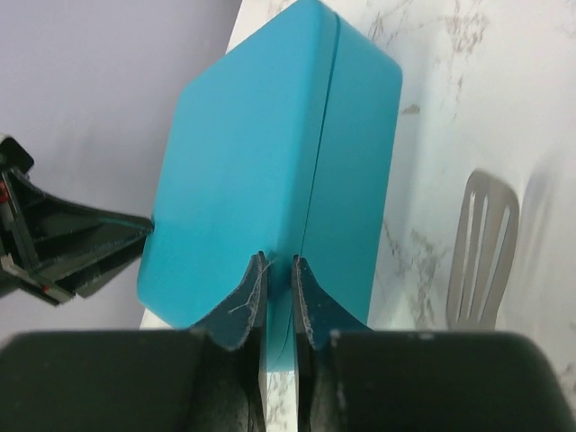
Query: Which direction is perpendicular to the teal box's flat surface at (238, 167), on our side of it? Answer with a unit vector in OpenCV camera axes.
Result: [-0.76, -0.20, -0.61]
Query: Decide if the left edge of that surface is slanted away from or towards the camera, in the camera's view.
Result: away
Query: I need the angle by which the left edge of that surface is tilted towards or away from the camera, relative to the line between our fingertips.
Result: 50° away
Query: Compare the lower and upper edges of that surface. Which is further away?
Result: upper
